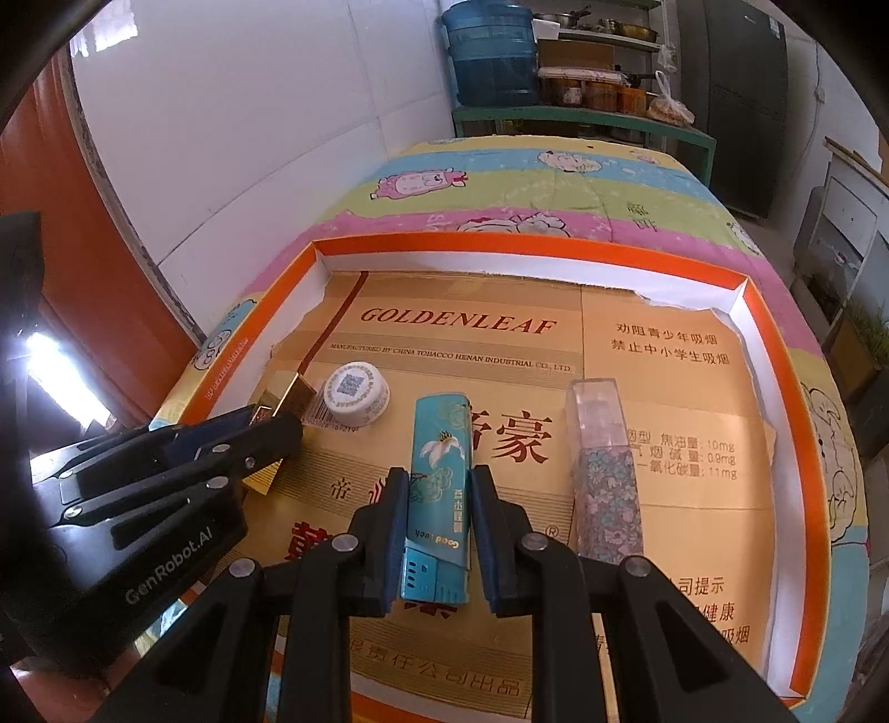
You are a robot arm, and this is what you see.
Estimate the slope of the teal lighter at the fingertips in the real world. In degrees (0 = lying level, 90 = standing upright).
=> 1 degree
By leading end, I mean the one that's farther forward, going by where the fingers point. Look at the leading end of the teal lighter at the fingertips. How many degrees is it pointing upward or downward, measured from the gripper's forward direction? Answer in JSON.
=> {"direction": "up", "degrees": 39}
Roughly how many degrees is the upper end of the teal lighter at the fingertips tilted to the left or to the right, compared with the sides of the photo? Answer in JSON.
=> {"direction": "right", "degrees": 2}
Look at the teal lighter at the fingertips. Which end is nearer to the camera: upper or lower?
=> lower
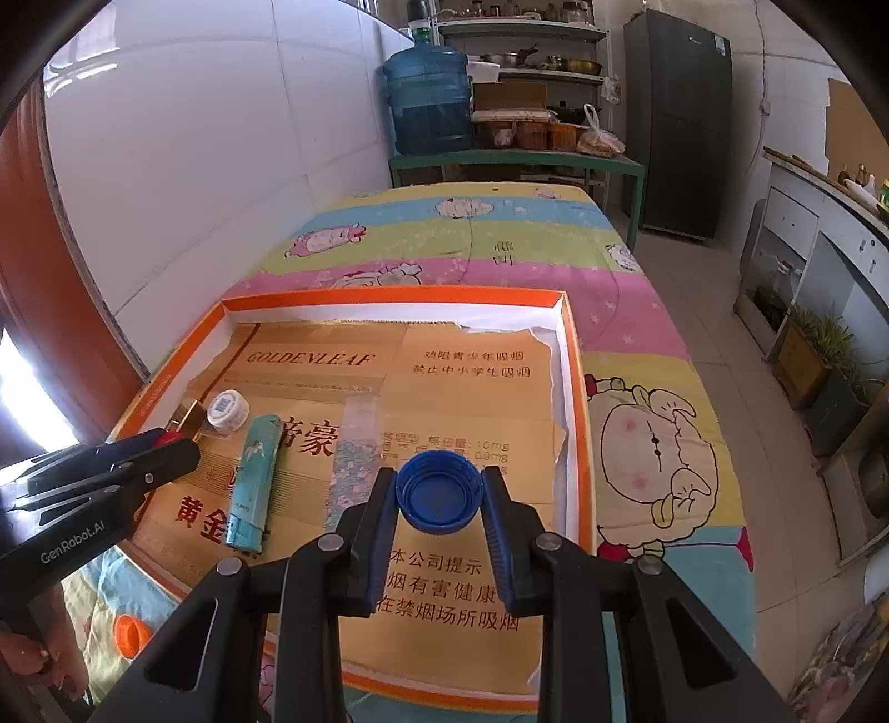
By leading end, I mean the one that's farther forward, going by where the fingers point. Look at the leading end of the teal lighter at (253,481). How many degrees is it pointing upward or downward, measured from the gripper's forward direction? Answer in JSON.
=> {"direction": "up", "degrees": 34}
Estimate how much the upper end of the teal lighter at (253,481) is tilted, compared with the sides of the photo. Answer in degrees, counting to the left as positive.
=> -10
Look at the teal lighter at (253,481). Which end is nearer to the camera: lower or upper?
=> lower
